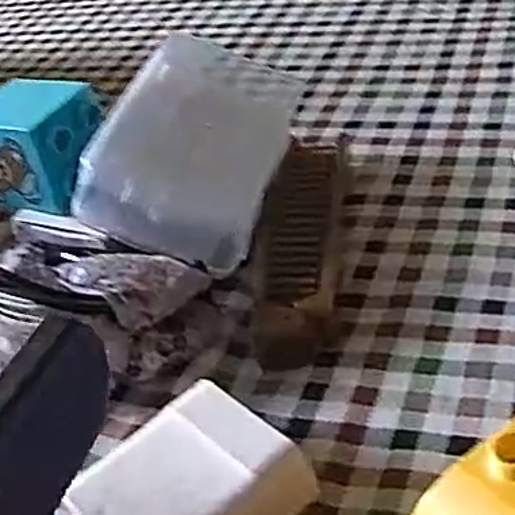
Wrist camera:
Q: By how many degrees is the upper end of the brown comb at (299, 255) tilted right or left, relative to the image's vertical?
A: 6 deg right
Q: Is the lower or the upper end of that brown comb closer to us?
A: the lower end
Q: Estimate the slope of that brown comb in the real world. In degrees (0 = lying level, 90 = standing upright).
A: 0 deg
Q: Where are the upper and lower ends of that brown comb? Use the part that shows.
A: (313, 138) and (287, 371)
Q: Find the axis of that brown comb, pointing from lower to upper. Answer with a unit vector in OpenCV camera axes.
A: (0.12, -0.63, 0.76)
